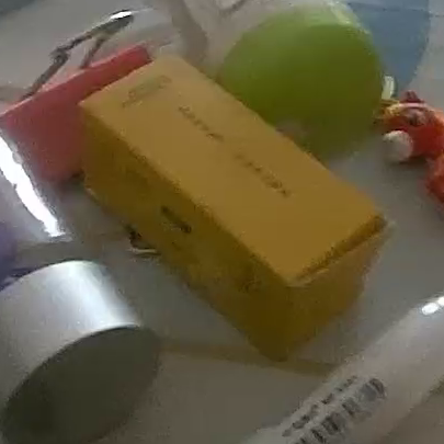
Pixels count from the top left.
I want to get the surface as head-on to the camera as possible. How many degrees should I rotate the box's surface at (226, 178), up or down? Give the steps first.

Normal (right, down, forward): [0.06, -0.61, -0.79]
Result: Turn it down by 41 deg.

